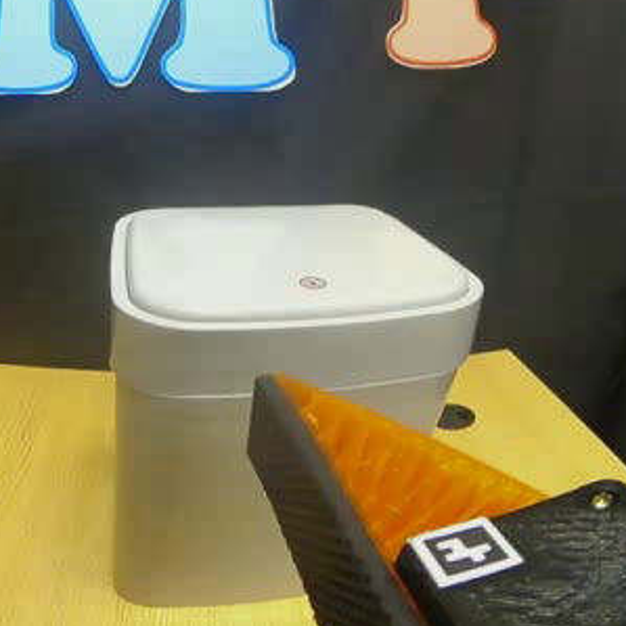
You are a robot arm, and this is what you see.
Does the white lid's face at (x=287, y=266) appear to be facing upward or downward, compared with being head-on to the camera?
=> upward
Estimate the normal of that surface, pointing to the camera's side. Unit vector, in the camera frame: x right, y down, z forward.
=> [0.08, -0.89, -0.44]
